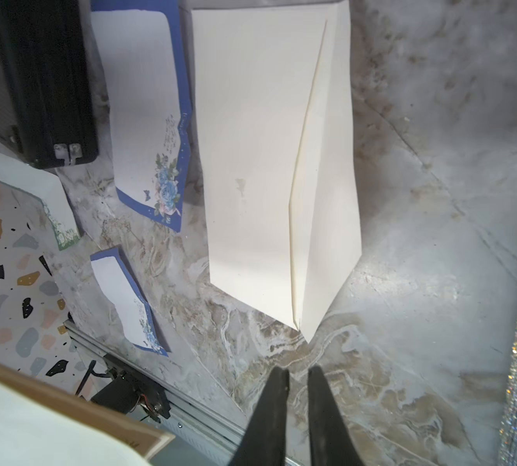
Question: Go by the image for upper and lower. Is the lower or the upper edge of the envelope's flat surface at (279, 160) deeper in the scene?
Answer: the lower edge

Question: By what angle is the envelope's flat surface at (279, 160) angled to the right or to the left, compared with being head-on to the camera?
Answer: to the left by 33°

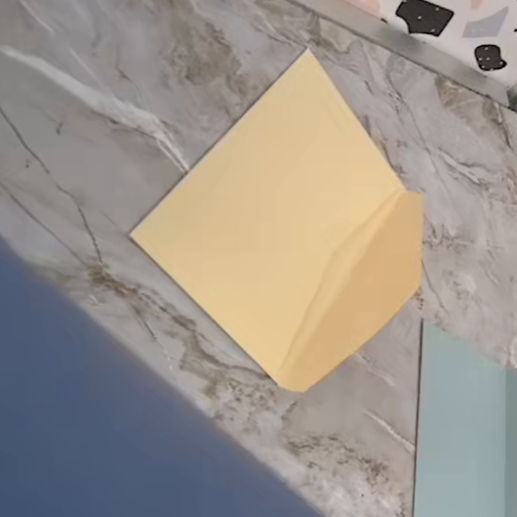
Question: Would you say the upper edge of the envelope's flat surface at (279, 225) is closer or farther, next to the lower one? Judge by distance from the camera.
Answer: farther

